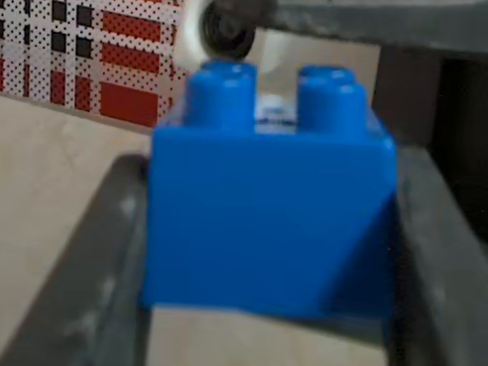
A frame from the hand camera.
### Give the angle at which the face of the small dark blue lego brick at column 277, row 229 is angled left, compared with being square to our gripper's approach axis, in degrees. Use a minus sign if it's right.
2

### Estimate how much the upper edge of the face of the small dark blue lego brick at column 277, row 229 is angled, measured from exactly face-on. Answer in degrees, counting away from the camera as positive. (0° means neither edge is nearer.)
-27

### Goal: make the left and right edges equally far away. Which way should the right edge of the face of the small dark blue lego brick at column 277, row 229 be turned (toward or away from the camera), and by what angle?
Turn it away from the camera by 1°

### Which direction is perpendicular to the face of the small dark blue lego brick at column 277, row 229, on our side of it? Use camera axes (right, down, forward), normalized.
x=-0.05, y=0.41, z=-0.91

